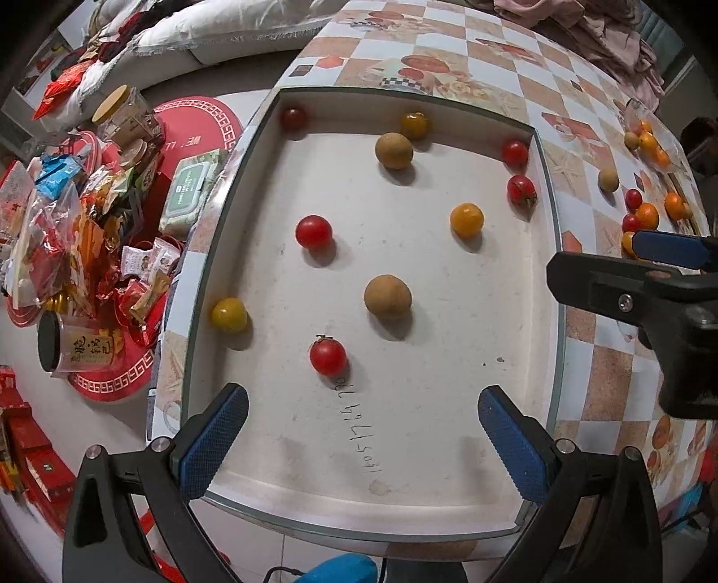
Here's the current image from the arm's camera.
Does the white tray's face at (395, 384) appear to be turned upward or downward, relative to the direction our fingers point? upward
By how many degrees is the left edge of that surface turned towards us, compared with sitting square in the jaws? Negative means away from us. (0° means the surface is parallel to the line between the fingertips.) -2
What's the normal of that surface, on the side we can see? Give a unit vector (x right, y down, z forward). (-0.02, -0.23, -0.97)
